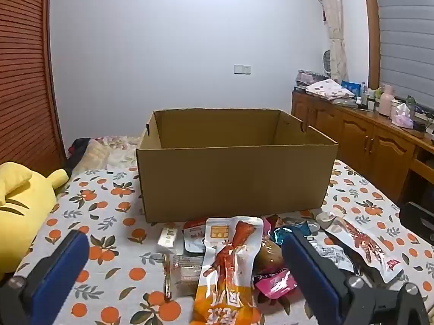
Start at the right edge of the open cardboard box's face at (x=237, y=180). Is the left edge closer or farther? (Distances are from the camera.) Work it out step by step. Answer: Normal (right, down, forward): [0.17, 0.47, -0.87]
Result: Closer
